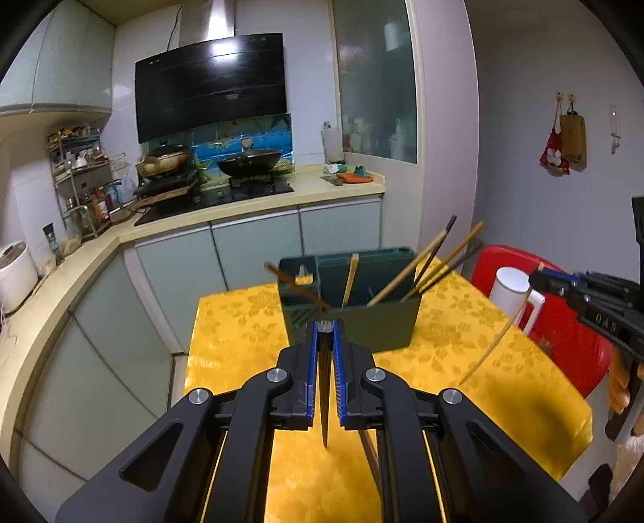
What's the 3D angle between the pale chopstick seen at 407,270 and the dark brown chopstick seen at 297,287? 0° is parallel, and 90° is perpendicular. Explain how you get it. Ends: left 368,307; right 445,231
Axis, right to left (right, down, forward): (-0.53, 0.67, 0.51)
Other ends: right 330,310; left 264,263
Other axis, left to right: (0.54, 0.50, 0.67)
Result: 67°.
